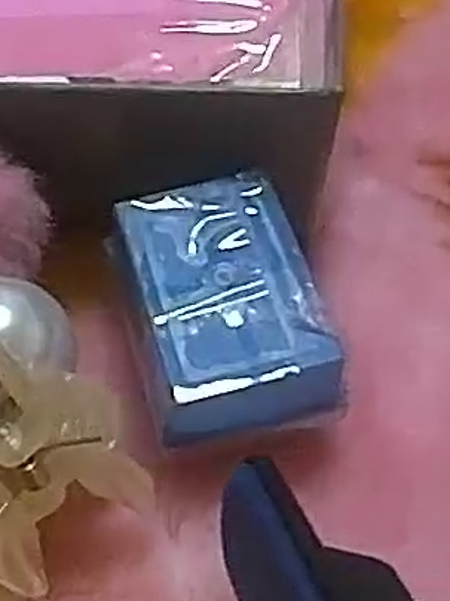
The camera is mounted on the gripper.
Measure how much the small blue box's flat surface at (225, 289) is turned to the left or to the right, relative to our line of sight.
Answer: 2 degrees to the right.
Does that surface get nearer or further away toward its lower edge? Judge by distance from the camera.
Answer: Nearer.
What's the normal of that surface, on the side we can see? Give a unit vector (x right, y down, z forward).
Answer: [0.03, -0.54, -0.84]
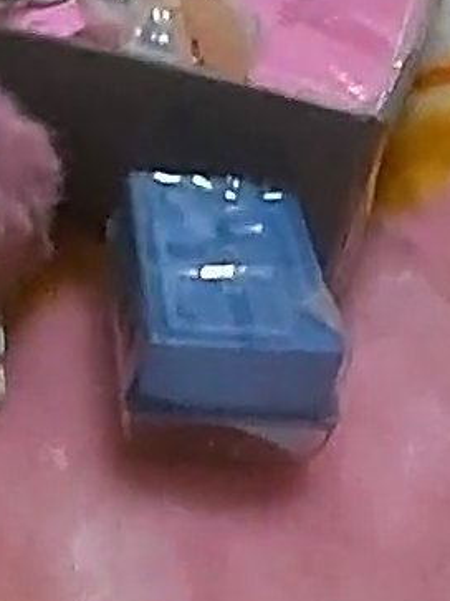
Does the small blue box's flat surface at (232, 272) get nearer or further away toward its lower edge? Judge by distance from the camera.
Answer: Nearer.
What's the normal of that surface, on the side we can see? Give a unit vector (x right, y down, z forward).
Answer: [0.16, -0.72, -0.68]
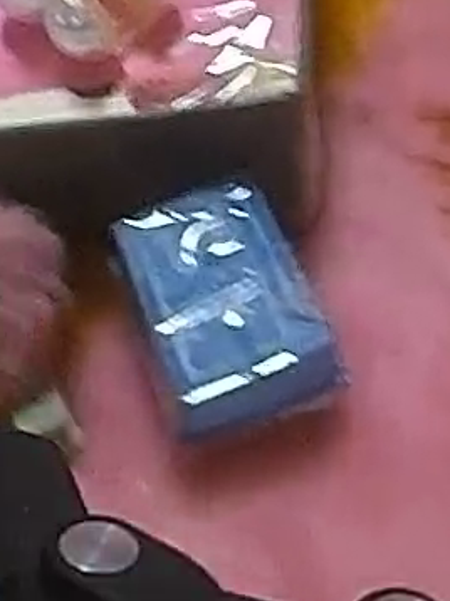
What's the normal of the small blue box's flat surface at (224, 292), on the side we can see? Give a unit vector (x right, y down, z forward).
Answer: [-0.12, -0.48, -0.87]
